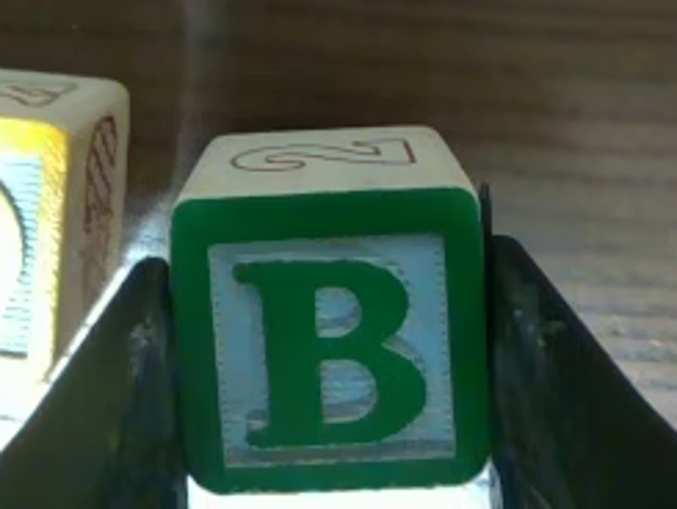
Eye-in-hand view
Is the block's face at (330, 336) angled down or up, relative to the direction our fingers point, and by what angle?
up by 23°
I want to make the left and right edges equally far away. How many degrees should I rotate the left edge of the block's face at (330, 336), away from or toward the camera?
turn it away from the camera by 1°
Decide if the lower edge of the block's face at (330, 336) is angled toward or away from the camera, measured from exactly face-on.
away
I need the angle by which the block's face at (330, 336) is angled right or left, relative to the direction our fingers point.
0°
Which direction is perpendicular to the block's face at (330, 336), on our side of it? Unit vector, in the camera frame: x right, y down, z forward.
(0.02, 0.29, -0.96)
